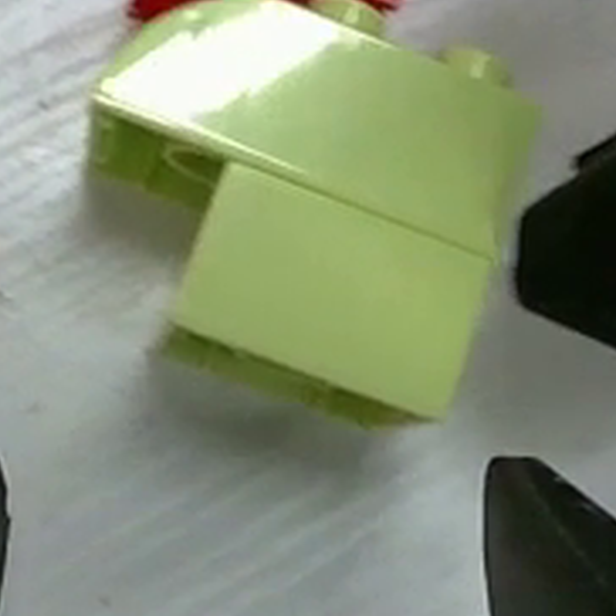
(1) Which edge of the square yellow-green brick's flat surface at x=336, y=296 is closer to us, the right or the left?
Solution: Left.
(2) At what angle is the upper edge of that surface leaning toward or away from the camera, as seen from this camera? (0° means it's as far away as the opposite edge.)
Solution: 7° away.
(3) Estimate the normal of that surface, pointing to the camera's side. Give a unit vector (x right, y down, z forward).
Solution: [0.12, -0.10, -0.99]
